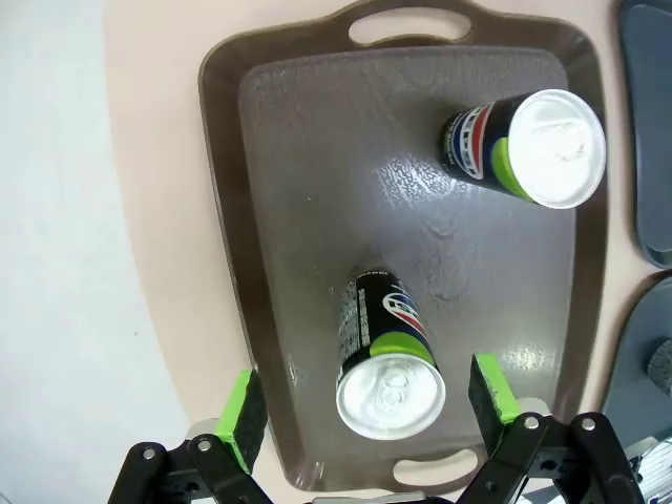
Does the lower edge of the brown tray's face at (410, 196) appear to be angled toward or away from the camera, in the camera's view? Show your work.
Normal (right, down, forward): [-0.01, 0.28, -0.96]
Result: Away

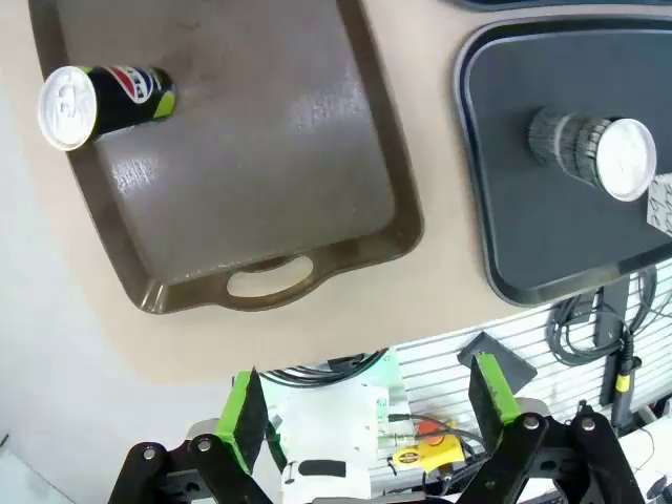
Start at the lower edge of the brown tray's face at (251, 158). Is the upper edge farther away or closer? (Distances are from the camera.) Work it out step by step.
Normal (right, down, forward): [-0.03, 0.40, -0.92]
Result: Closer

